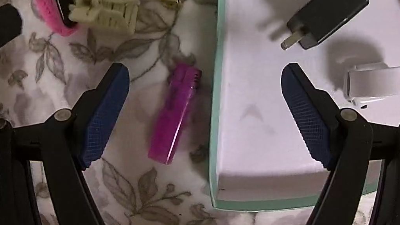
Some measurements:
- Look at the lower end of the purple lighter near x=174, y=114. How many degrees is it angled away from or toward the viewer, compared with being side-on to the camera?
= away by 13°
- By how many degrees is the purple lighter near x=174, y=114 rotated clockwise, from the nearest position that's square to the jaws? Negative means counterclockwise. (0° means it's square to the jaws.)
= 20
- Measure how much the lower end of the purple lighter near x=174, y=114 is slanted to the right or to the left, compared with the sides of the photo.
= left by 18°
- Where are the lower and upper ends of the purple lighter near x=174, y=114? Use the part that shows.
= x=158, y=162 and x=189, y=65
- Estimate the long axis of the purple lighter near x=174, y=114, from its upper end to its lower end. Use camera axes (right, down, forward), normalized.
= (-0.30, 0.94, 0.18)
